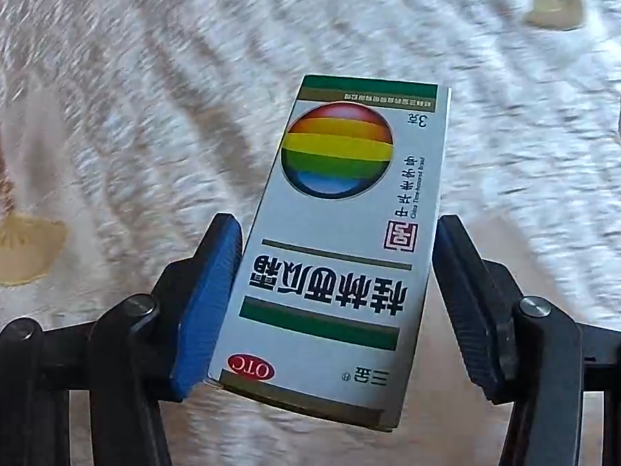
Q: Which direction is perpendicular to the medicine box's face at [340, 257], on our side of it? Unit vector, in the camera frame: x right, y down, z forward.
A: (-0.17, -0.36, -0.92)
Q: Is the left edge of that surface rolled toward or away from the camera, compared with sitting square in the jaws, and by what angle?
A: 8 degrees away from the camera
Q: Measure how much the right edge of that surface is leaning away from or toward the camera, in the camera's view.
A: 7 degrees toward the camera
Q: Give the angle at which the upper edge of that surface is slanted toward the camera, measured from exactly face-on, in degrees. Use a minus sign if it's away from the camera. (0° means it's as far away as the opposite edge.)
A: -18
